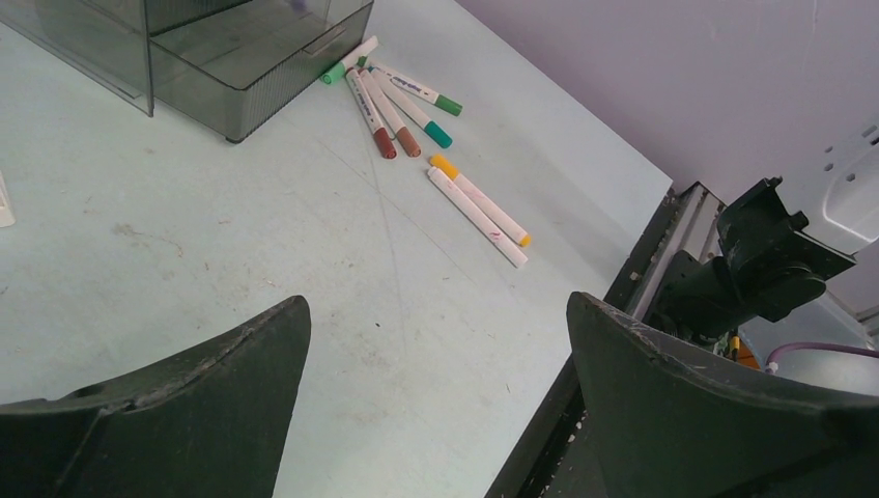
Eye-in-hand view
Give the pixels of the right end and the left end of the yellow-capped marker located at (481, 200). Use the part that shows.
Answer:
(528, 244) and (433, 155)
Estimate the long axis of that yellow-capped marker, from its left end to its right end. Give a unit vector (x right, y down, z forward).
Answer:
(0.71, 0.69, -0.12)
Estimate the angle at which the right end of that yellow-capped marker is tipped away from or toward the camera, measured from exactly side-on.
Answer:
toward the camera by 7°
